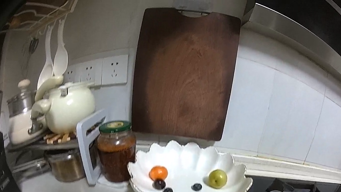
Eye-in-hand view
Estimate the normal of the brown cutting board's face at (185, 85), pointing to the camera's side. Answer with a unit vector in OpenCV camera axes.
(-0.10, 0.06, -0.99)
